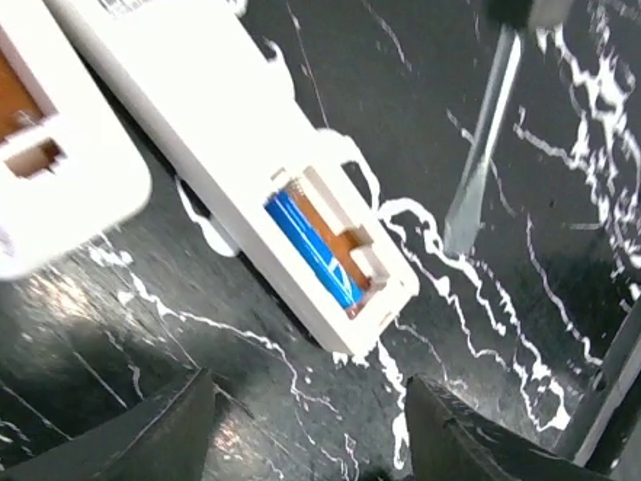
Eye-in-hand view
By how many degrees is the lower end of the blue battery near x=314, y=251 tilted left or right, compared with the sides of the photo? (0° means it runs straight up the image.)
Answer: 38 degrees right
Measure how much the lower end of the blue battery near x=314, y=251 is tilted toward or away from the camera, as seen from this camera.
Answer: 15 degrees away from the camera
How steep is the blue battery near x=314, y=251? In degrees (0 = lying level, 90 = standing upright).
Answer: 2 degrees
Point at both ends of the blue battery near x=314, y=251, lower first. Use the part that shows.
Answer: x=355, y=304 and x=272, y=196
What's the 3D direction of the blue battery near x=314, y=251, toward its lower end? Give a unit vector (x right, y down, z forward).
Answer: [0.59, 0.77, 0.25]
